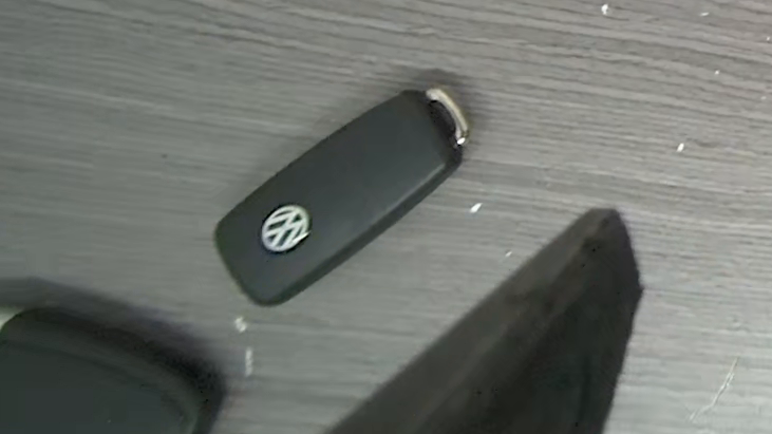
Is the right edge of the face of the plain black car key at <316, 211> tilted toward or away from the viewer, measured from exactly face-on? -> Toward the viewer
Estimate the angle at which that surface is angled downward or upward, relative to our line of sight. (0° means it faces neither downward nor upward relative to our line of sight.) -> 3° downward
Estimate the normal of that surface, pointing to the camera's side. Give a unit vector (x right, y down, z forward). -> [-0.37, 0.07, -0.93]
